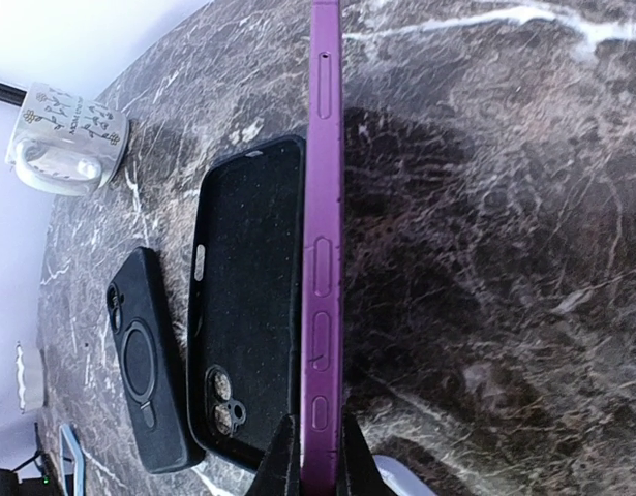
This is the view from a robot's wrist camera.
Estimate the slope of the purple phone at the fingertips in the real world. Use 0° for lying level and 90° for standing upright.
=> 2 degrees
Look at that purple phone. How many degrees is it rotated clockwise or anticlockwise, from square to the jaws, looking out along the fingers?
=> clockwise by 2 degrees
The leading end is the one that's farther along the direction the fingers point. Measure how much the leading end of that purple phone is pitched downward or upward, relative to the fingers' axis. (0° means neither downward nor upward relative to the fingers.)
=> up by 57 degrees
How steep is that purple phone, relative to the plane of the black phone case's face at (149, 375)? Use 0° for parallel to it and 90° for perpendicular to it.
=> 2 degrees
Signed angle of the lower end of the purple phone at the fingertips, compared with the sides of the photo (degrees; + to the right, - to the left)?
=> -1
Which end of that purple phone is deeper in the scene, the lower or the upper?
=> upper
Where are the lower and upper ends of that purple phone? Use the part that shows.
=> (317, 495) and (327, 0)
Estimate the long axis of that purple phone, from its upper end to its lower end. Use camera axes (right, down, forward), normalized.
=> x=-0.02, y=0.99, z=-0.14
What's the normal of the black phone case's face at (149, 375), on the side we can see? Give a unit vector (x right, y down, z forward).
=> x=-0.59, y=-0.16, z=-0.79
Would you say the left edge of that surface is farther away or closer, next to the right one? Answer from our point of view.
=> farther away
